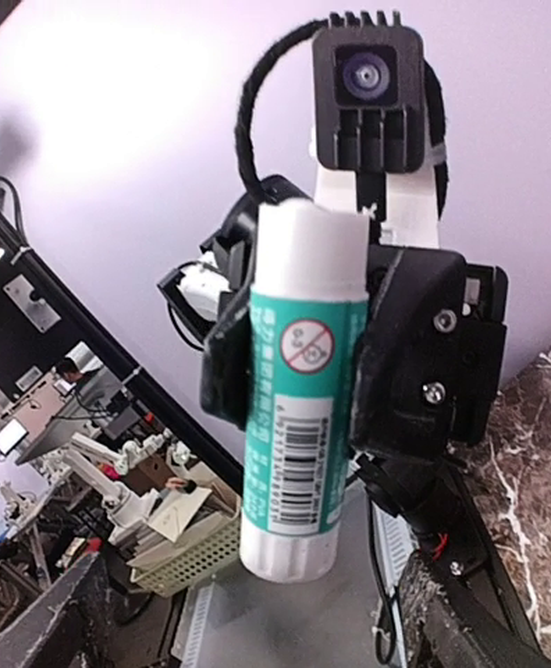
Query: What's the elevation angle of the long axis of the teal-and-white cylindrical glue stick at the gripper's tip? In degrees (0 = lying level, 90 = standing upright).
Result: 46 degrees
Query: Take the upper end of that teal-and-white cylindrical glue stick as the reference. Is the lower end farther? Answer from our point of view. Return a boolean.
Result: true
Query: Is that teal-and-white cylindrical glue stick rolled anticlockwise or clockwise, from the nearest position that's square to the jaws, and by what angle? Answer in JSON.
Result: {"direction": "clockwise", "degrees": 2}
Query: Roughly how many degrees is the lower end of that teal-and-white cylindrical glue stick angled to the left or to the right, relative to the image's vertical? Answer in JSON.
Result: {"direction": "left", "degrees": 4}
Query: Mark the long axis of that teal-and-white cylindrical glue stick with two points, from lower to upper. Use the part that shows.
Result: (285,582) and (313,200)
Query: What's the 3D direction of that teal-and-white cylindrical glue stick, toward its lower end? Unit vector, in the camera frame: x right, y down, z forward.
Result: (-0.05, 0.97, 0.24)
